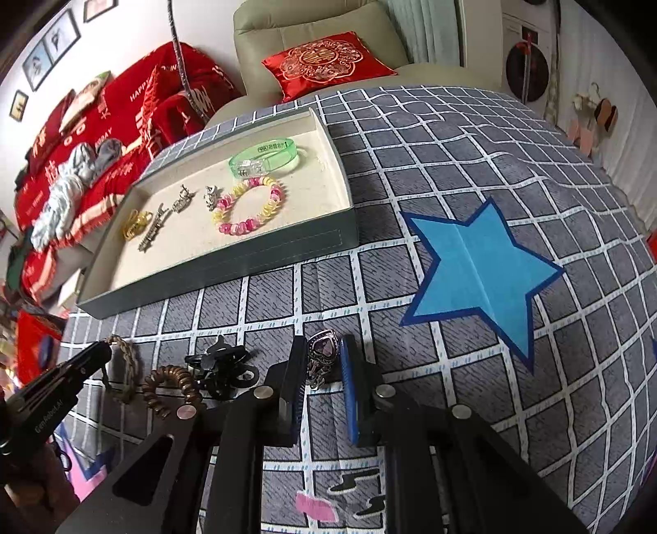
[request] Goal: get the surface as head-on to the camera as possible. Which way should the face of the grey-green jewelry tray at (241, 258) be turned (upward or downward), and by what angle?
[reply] Turn it upward by 51°
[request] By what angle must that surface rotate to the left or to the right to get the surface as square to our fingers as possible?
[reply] Turn it to the left by 12°
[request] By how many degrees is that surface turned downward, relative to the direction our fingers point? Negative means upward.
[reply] 43
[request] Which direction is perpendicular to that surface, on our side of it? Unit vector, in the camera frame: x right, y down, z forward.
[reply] x=0.17, y=0.80, z=-0.57
